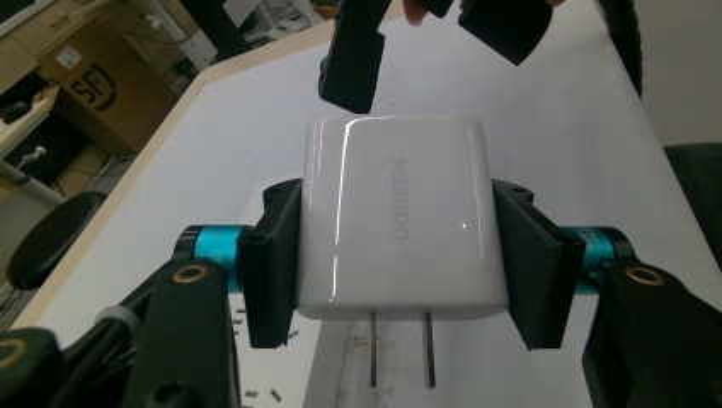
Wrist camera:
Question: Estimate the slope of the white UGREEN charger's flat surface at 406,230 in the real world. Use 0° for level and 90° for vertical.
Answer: 28 degrees

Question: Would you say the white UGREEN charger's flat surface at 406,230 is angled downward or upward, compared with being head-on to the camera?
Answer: up

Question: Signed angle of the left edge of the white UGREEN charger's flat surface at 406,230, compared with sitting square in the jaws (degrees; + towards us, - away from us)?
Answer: -5

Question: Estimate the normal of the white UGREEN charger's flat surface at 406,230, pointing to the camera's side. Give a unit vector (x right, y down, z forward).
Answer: (-0.08, -0.36, -0.93)

